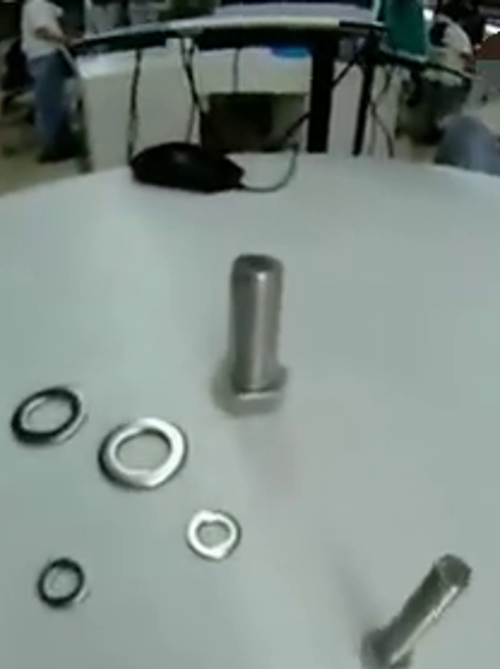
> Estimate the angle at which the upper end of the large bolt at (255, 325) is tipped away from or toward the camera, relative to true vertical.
away by 1°
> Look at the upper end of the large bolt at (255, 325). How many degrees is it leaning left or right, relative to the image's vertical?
0°
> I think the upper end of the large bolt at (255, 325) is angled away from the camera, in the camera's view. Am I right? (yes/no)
no
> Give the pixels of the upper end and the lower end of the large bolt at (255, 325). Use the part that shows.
(254, 253) and (255, 398)
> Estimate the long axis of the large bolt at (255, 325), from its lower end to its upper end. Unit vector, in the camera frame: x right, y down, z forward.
(0.00, -0.82, -0.57)
